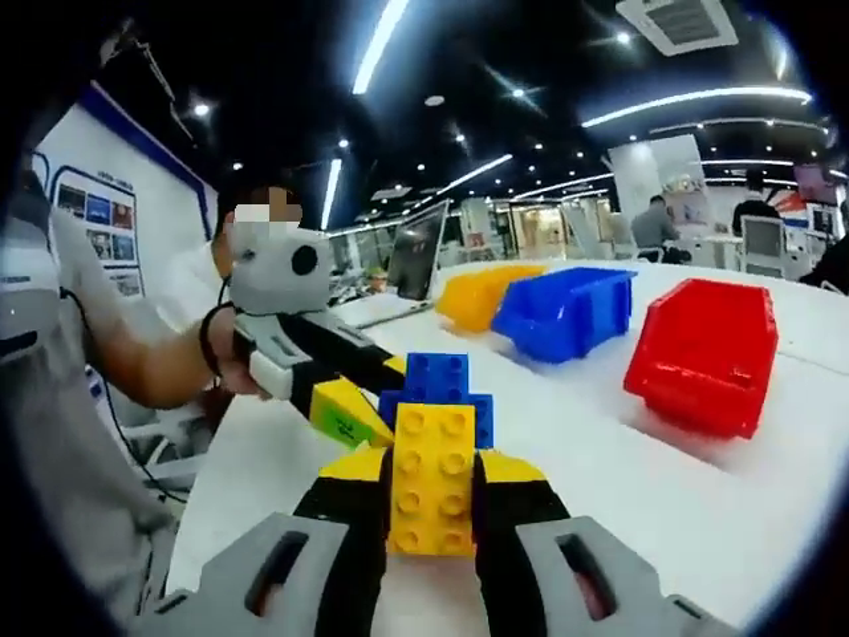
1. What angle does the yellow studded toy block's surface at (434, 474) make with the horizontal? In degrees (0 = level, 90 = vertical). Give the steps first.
Normal (right, down, forward): [-0.02, -0.54, -0.84]
Up: [-0.18, -0.95, -0.26]
Result: 43°
